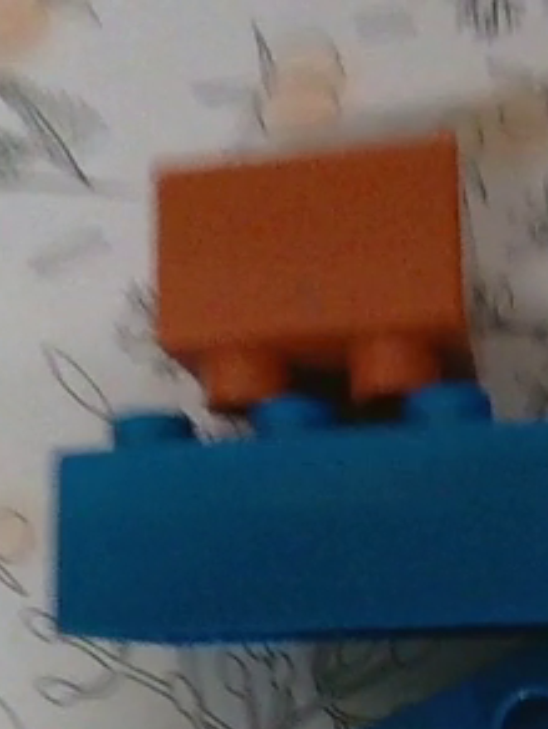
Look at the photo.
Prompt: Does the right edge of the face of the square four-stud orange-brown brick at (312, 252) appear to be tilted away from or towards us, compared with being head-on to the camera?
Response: towards

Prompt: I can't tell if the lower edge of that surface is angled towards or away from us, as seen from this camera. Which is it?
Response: towards

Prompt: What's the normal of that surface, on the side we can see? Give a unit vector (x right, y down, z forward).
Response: x=-0.31, y=-0.30, z=-0.90

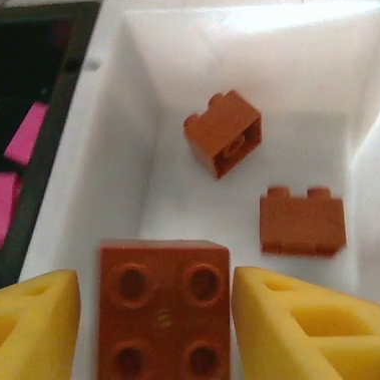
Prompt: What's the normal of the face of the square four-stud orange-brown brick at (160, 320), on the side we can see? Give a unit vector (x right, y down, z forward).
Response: x=0.08, y=0.02, z=-1.00

